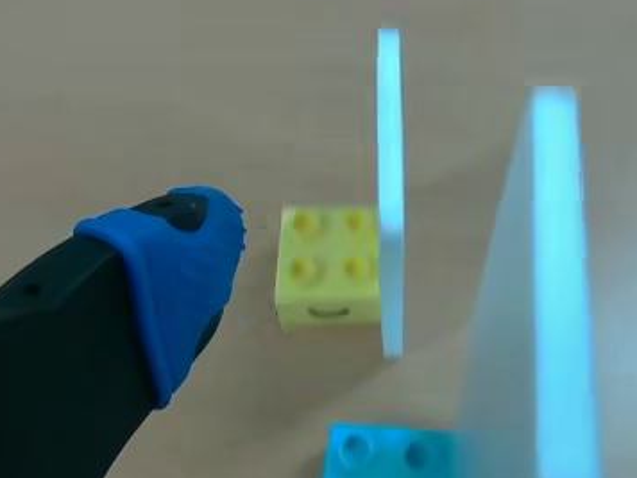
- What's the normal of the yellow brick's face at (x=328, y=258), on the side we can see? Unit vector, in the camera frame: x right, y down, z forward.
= [0.02, -0.40, -0.91]
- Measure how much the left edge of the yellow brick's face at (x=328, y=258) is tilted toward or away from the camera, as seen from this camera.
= Toward by 2°.
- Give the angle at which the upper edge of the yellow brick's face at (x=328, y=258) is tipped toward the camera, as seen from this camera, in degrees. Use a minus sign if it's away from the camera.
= -22
